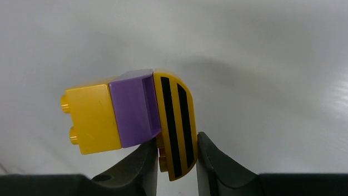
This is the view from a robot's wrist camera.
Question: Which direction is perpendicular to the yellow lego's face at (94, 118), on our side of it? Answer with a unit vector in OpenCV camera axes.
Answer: (0.05, 0.17, -0.98)

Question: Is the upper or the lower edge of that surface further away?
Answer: Lower.

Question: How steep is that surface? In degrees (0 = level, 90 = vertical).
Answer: 36°.

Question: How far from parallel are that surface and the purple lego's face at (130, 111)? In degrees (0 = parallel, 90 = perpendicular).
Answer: 19°.

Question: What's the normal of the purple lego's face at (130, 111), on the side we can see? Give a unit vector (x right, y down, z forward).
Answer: (0.37, 0.10, -0.93)

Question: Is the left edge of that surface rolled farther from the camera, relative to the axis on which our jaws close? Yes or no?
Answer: No.

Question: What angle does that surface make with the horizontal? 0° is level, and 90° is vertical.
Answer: 55°.

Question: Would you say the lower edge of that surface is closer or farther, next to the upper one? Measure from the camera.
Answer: Farther.

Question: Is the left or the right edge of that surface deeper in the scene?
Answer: Right.

